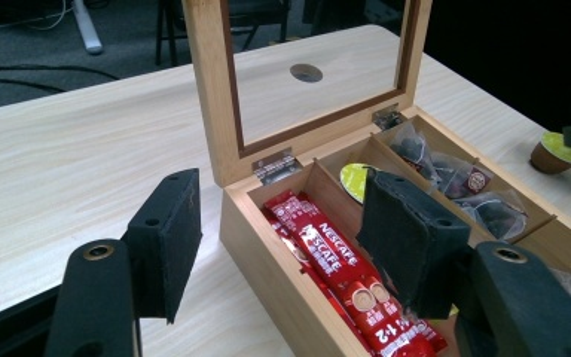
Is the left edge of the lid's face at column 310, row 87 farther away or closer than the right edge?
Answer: closer
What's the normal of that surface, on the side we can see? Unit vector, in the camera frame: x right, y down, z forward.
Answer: x=0.62, y=0.29, z=-0.73
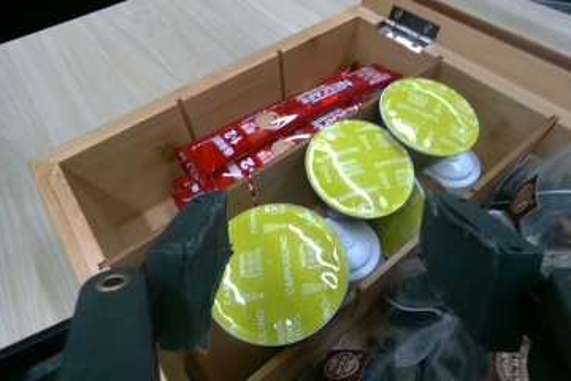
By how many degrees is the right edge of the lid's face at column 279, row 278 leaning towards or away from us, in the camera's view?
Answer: 4 degrees towards
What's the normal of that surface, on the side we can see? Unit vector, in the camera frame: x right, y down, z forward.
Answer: x=-0.05, y=-0.56, z=-0.82
